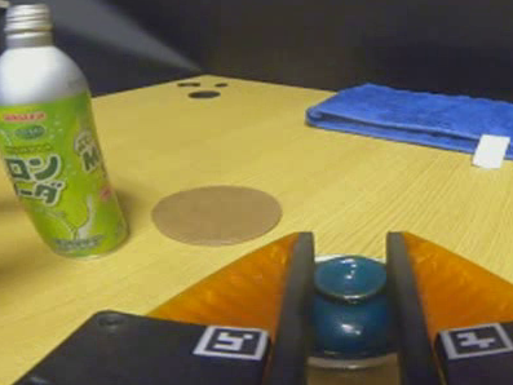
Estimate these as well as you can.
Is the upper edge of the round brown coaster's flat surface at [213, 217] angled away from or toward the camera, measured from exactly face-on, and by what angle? Away by 59°
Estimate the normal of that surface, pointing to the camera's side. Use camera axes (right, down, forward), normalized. (-0.06, -0.89, -0.46)
